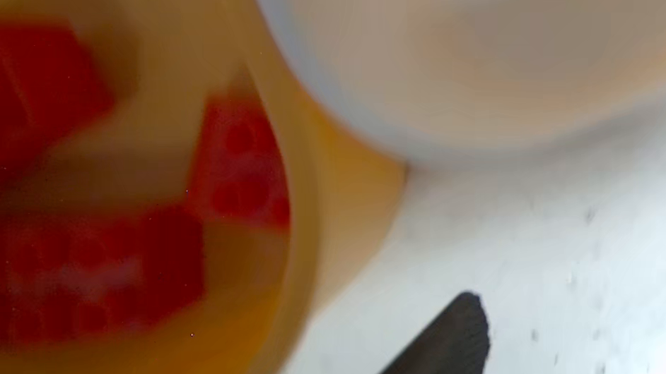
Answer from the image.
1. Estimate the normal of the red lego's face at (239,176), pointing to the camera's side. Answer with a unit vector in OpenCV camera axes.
x=-0.55, y=0.15, z=-0.82
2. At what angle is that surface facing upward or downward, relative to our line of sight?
8° down.
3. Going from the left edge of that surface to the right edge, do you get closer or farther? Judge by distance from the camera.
Closer.
